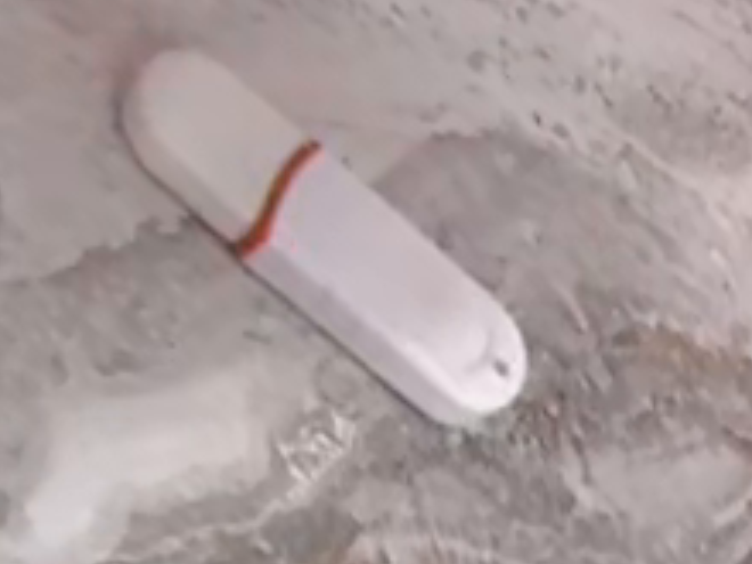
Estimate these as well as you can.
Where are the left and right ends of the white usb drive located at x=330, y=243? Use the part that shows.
x=137, y=74 and x=511, y=402

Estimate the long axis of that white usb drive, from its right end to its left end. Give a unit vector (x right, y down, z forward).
x=-0.75, y=-0.64, z=-0.17

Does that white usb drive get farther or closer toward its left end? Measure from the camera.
Closer

